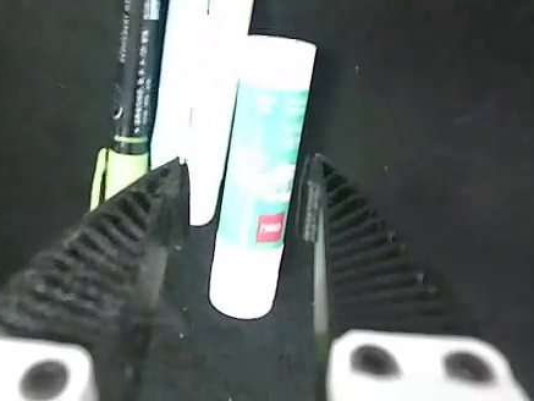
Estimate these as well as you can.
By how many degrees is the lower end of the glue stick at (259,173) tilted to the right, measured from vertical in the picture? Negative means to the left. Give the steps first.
Ends: lower (237,318); upper (280,37)
Result: -9
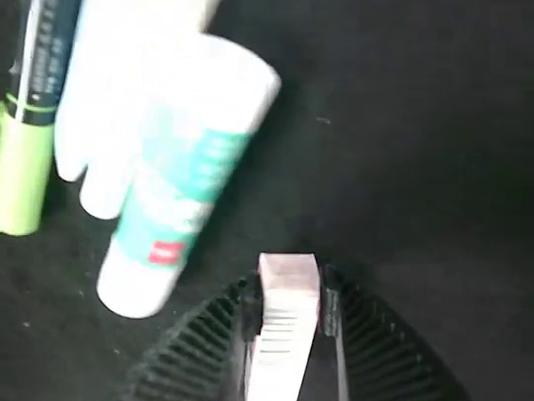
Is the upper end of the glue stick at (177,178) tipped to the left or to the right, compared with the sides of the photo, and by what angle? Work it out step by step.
Ends: upper (234,42); lower (120,315)
Result: To the right by 23°.
